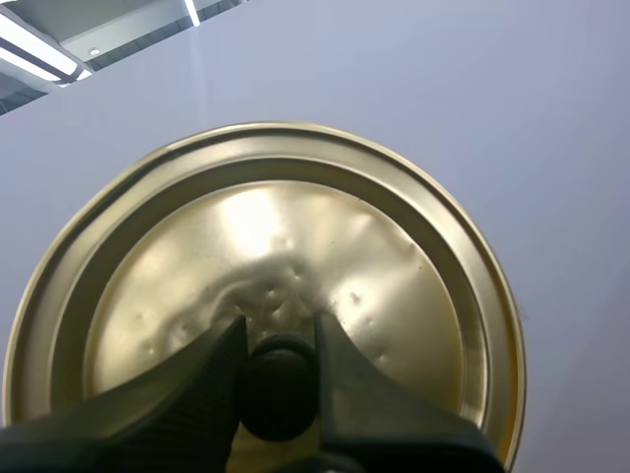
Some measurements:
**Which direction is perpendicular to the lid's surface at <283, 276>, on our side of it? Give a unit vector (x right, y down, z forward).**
x=0.01, y=-0.10, z=-1.00

